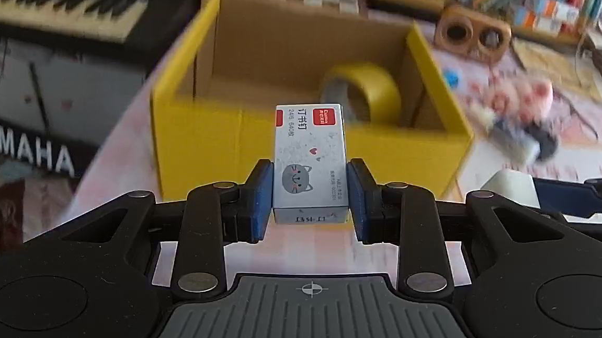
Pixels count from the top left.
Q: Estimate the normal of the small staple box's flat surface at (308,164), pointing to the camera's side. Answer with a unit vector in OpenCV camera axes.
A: x=-0.04, y=-0.58, z=-0.81
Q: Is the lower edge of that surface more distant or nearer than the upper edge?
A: Nearer.
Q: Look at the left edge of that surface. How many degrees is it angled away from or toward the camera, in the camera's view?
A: Away by 2 degrees.
